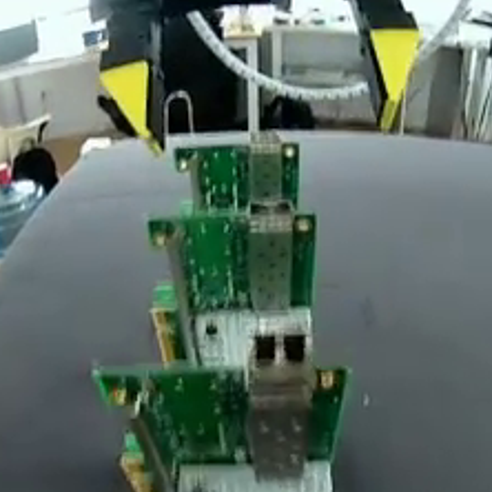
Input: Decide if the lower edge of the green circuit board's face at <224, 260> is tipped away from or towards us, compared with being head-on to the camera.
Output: Away from us
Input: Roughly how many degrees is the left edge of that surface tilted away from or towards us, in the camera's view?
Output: 3 degrees away from us
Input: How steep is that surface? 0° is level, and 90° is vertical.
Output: 87 degrees
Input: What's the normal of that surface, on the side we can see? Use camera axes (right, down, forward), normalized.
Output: [-0.01, 0.49, -0.87]
